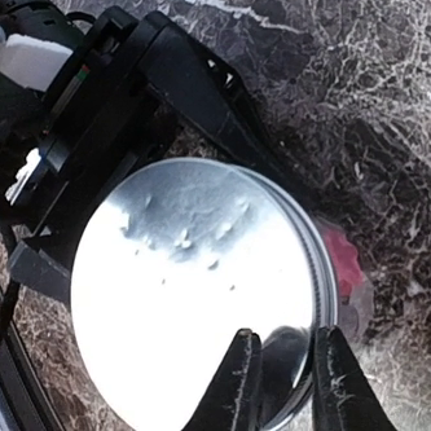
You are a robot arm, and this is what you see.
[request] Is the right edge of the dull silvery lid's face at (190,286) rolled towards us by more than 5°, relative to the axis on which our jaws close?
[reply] yep
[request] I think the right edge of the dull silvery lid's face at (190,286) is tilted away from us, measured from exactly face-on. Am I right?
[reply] nope
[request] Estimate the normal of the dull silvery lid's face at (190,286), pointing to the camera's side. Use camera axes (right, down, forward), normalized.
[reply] [-0.53, -0.15, -0.83]
